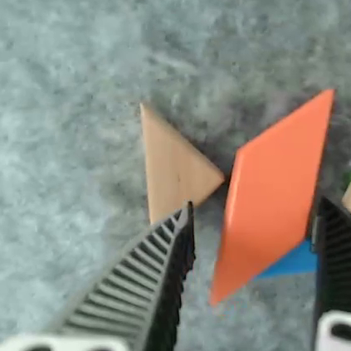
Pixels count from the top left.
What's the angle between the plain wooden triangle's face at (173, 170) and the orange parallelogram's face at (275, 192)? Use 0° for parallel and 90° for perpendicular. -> 3°
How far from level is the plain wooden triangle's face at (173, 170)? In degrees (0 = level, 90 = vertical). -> 3°
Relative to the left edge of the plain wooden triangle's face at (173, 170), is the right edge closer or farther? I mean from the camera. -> closer
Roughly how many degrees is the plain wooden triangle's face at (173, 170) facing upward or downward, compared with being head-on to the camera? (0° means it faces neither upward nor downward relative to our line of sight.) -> down by 14°
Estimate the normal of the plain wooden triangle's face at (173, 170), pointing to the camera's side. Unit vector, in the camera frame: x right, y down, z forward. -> [-0.17, 0.24, -0.95]
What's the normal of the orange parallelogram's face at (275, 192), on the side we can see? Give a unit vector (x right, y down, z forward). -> [-0.13, 0.20, -0.97]
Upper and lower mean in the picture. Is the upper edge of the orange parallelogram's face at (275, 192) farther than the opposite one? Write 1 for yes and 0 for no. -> 0
